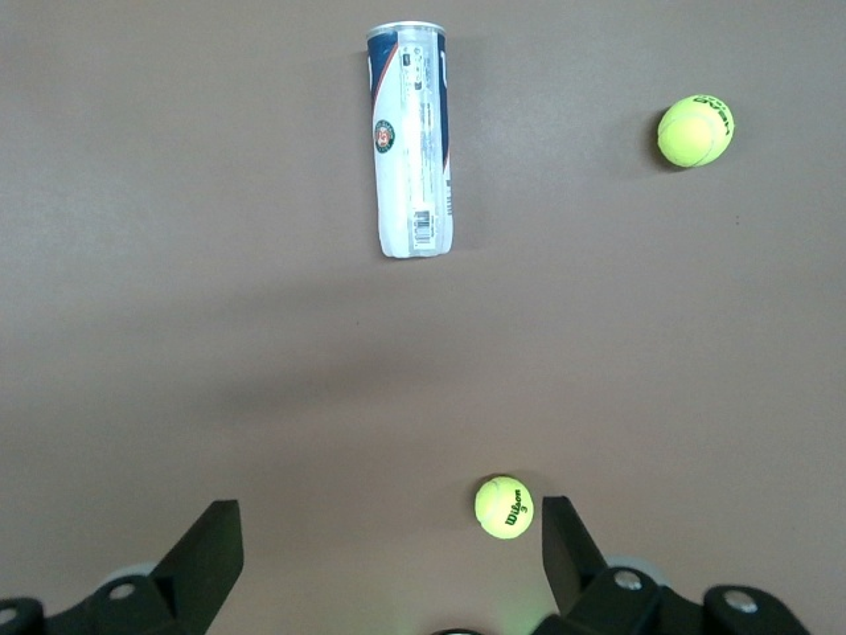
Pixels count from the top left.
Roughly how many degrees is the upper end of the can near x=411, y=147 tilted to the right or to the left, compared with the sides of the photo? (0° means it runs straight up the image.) To the left by 3 deg.
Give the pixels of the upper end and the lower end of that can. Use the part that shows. x=405, y=22 and x=416, y=256
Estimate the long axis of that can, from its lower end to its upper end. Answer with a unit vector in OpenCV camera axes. x=-0.04, y=-0.97, z=-0.24
